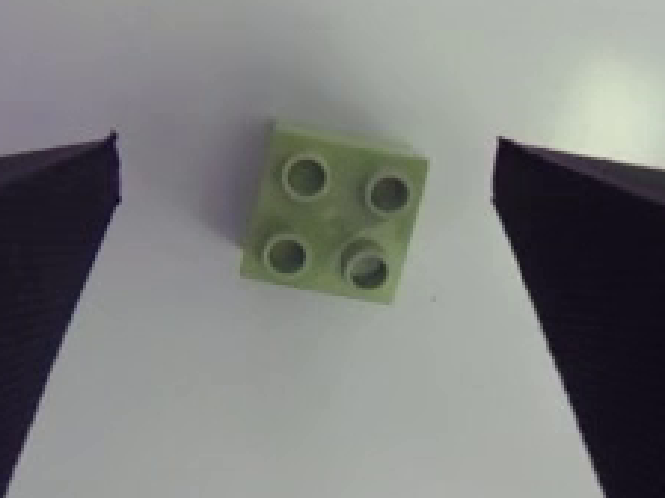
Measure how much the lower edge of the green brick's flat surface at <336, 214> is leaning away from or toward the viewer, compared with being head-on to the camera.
away by 17°

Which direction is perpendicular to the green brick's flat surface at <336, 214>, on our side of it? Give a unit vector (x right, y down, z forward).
x=-0.02, y=0.34, z=-0.94

